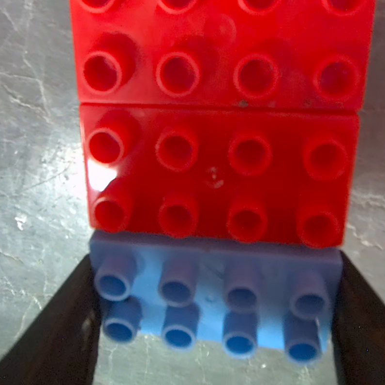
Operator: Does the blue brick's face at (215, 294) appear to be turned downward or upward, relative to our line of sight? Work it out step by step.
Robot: Normal (right, down, forward): x=-0.12, y=0.52, z=-0.85
Result: downward
